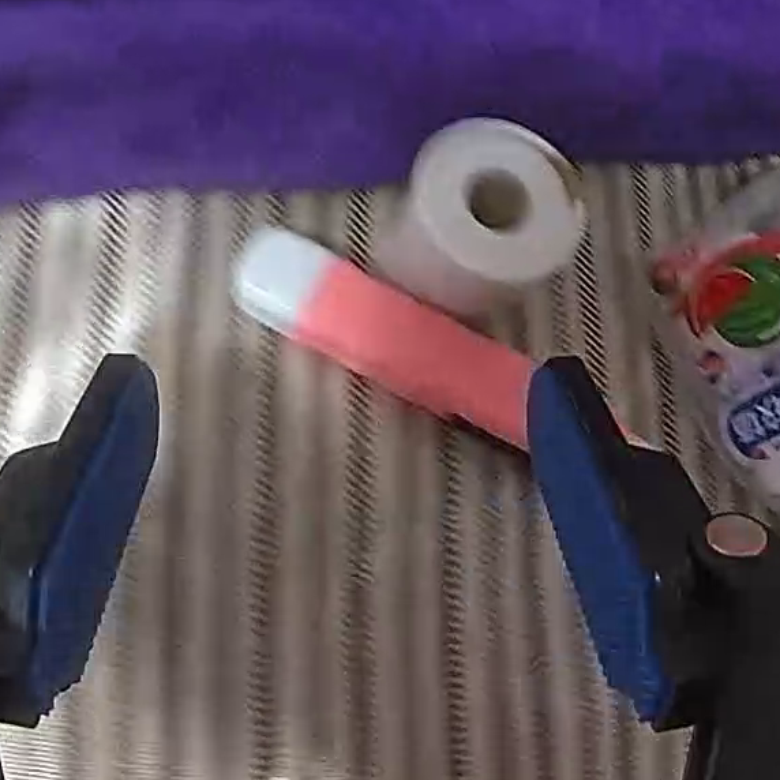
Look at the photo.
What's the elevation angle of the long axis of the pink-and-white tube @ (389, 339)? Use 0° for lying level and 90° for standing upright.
1 deg
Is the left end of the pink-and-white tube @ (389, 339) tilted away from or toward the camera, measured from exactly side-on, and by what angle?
toward the camera by 2 deg
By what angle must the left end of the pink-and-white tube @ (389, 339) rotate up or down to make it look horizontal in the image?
turn it down by 27 deg
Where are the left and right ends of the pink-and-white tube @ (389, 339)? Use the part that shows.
(237, 258) and (543, 416)
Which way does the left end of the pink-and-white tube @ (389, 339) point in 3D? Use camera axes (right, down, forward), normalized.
(-0.89, -0.46, -0.06)
